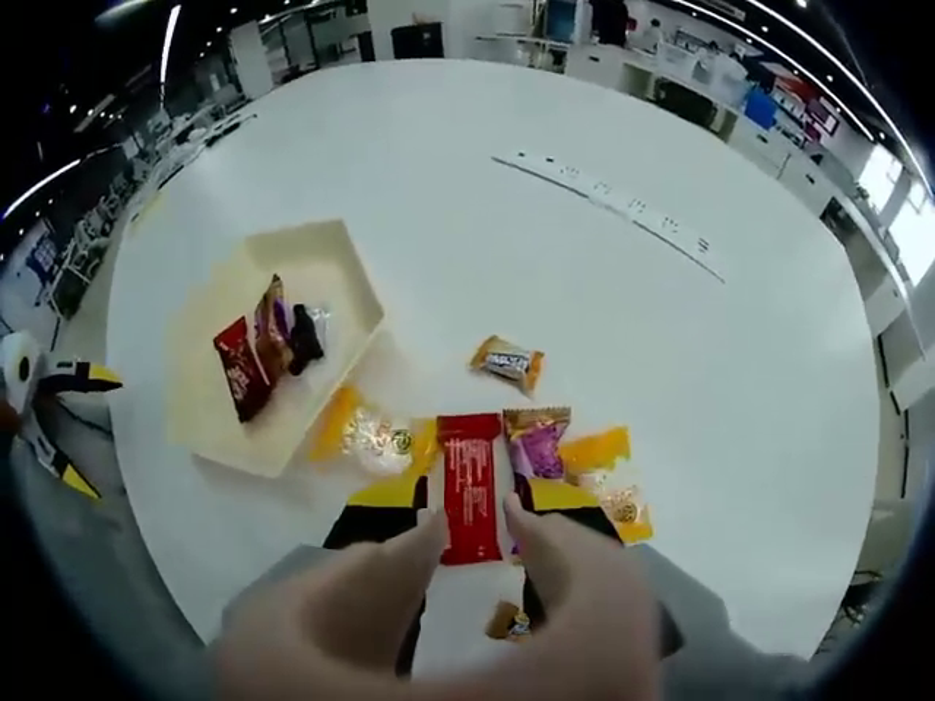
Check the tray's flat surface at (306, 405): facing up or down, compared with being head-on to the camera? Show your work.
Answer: Normal (right, down, forward): x=-0.03, y=-0.47, z=-0.88
Result: up
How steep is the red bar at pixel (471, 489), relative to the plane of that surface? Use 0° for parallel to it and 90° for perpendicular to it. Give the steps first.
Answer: Ends: upper (466, 414); lower (476, 563)
Axis, lower to upper (right, down, forward): x=-0.06, y=-0.90, z=0.43
Other normal: x=-0.03, y=-0.47, z=-0.88
Result: 2°
